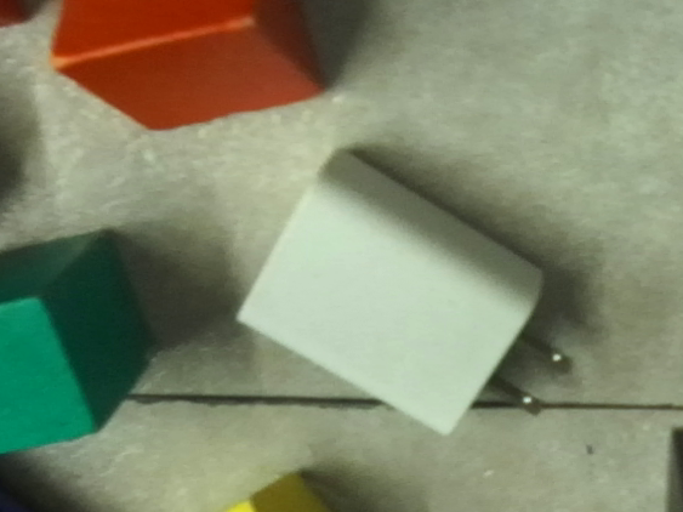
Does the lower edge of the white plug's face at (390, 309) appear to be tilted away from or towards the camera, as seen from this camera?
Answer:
away from the camera
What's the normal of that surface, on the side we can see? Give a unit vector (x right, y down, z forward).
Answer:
x=-0.19, y=0.33, z=-0.93
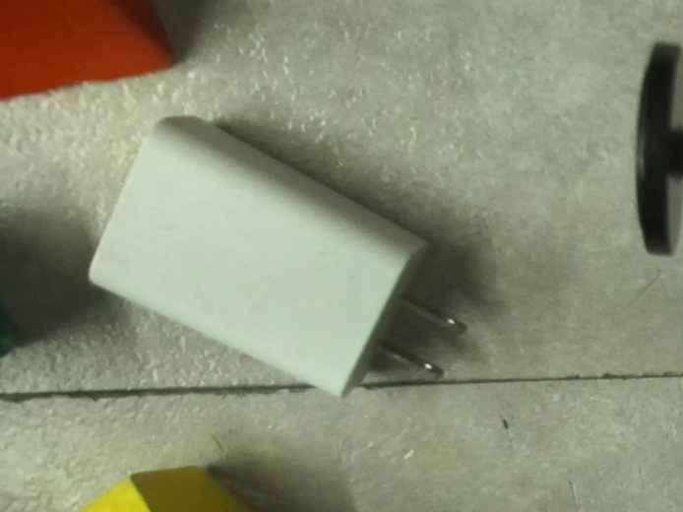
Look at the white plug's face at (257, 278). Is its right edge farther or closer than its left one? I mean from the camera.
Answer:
closer
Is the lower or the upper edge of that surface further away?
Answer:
the lower edge
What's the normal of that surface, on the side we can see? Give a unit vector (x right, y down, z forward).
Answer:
x=-0.26, y=0.14, z=-0.95
